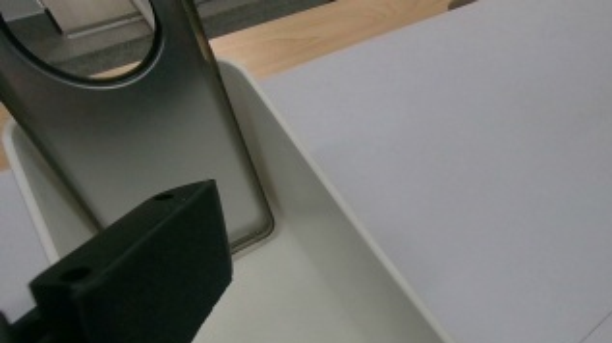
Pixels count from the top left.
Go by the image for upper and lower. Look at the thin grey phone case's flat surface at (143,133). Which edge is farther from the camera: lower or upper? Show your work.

Normal (right, down, forward): x=0.45, y=0.35, z=-0.82
Result: The lower edge

